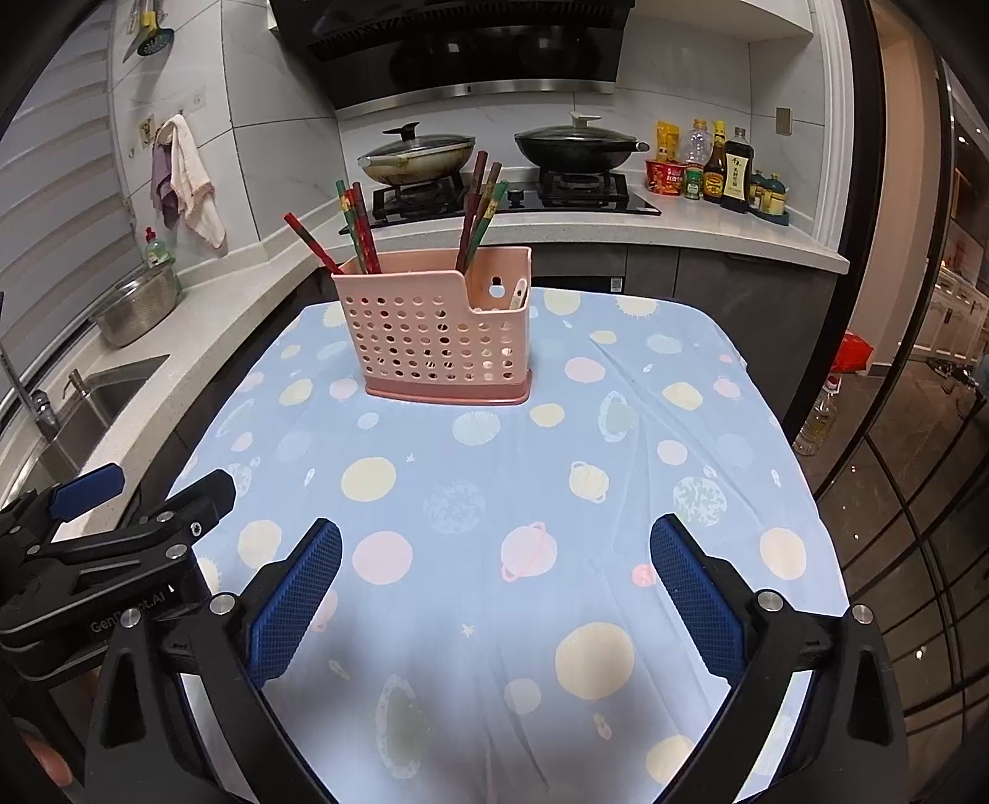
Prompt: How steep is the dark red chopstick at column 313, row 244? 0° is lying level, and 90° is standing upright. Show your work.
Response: Ends: upper column 285, row 213; lower column 340, row 276
Axis, lower to upper (right, down, forward): [-0.39, -0.50, -0.77]
Up: [-0.07, -0.75, -0.66]
Result: 66 deg.

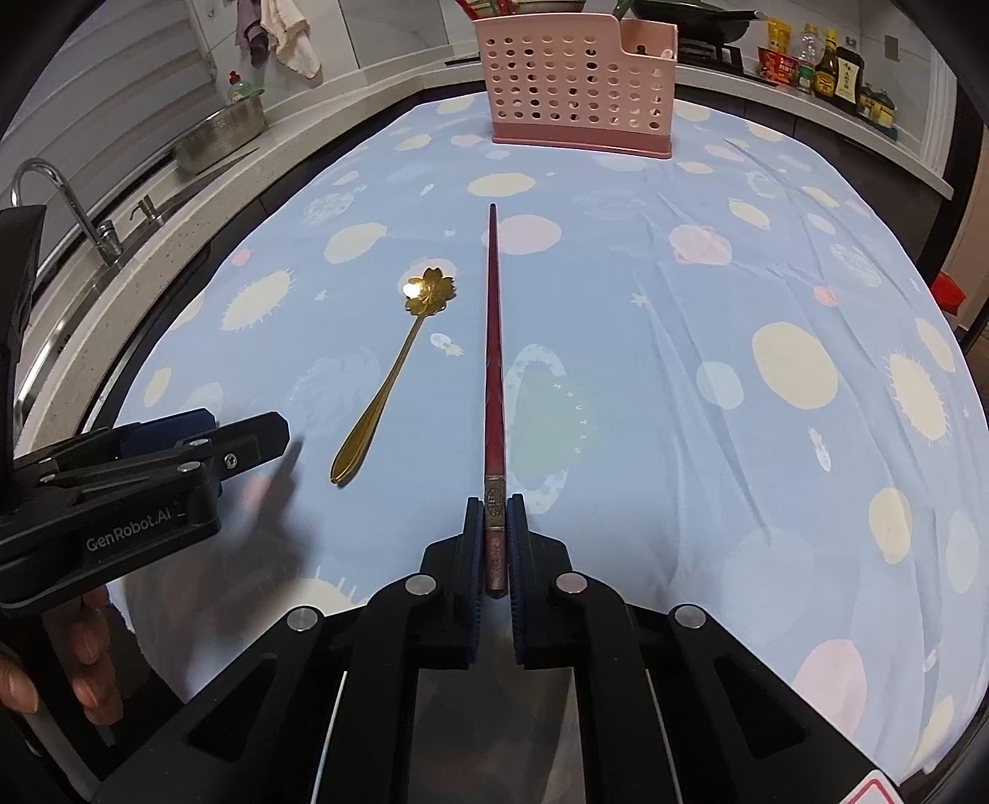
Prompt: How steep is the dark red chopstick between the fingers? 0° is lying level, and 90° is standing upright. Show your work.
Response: Ends: upper column 493, row 204; lower column 495, row 597
Axis, lower to upper (right, down, forward): [-0.01, -0.81, 0.59]
Up: [-0.14, -0.55, -0.82]
Result: 2 deg.

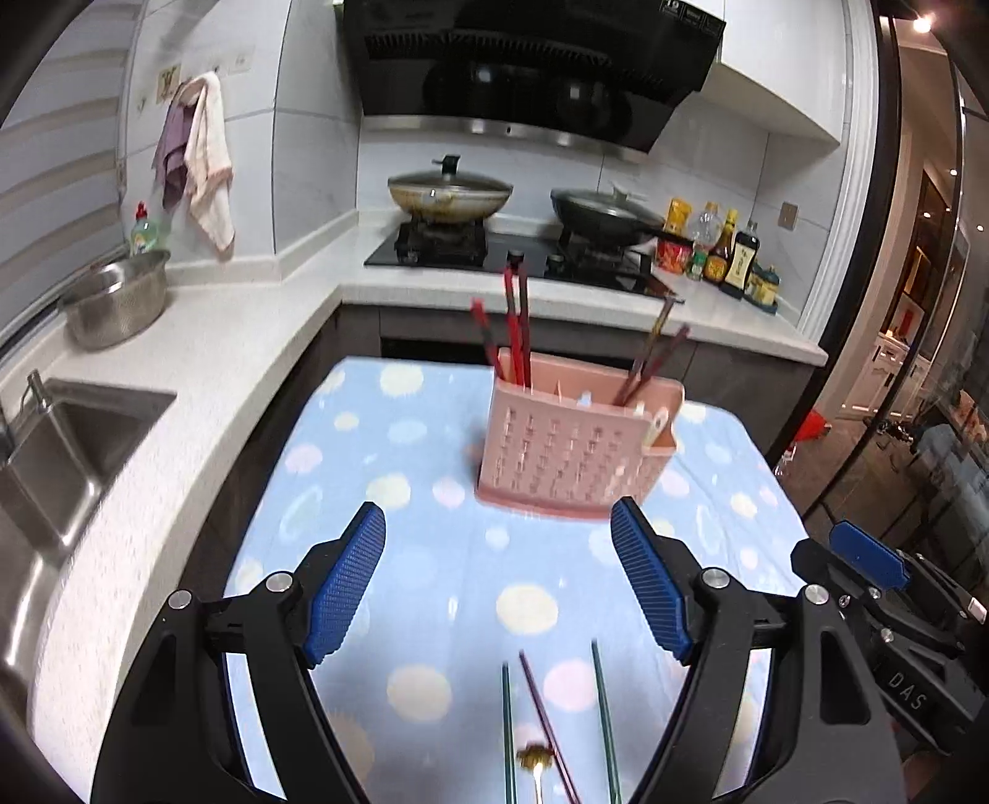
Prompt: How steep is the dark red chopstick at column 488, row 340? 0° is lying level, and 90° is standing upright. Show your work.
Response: Ends: lower column 501, row 382; upper column 475, row 298
Axis, upper to lower (right, down, forward): [0.22, 0.62, 0.76]
Up: [0.14, -0.78, -0.61]
Result: 66 deg.

